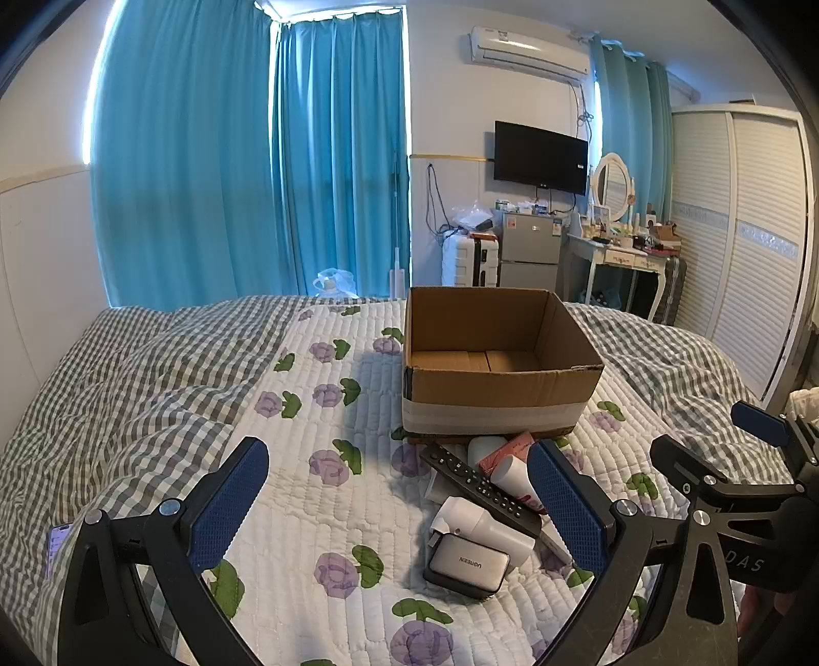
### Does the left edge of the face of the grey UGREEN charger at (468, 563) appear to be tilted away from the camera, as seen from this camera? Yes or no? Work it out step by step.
Normal (right, down, forward): x=0.08, y=-0.85, z=-0.52
Result: No.

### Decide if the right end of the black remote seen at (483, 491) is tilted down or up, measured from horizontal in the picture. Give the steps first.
Ends: right (542, 533); left (424, 448)
Result: Down.

